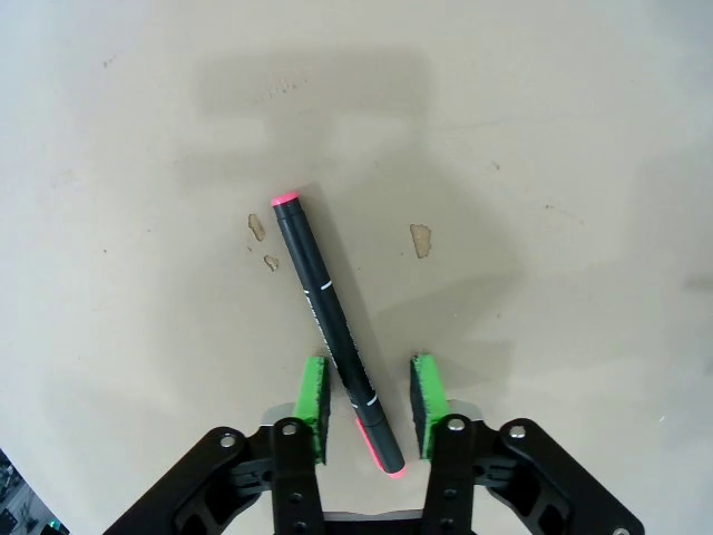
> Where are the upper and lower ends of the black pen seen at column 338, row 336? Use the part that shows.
column 283, row 194 and column 396, row 477
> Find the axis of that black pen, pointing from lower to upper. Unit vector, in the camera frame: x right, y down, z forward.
[-0.32, -0.90, -0.28]
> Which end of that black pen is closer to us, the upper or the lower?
The upper end
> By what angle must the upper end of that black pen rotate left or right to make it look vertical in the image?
Turn it 22 degrees right
